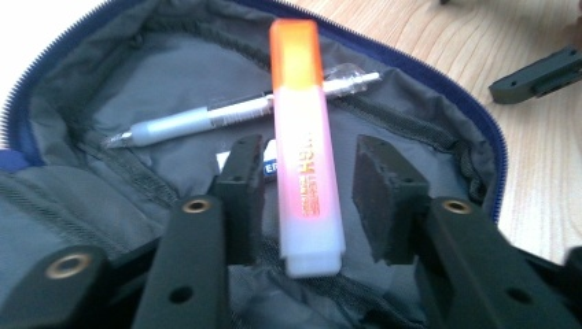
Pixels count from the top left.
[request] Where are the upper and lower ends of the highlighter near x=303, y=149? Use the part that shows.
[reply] x=293, y=18 and x=312, y=276
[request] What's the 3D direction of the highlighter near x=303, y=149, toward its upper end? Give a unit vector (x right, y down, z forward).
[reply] x=-0.05, y=-0.93, z=0.36
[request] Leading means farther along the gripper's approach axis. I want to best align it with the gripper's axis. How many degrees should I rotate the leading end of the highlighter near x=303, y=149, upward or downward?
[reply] turn it 50 degrees downward
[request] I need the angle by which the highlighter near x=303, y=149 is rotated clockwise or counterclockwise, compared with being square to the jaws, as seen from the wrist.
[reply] 4 degrees counterclockwise
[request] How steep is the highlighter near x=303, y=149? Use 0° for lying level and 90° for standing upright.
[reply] 4 degrees
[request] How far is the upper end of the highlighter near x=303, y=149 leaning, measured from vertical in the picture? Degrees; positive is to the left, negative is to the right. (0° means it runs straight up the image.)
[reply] 4
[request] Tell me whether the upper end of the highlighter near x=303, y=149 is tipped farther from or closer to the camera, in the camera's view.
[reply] farther from the camera
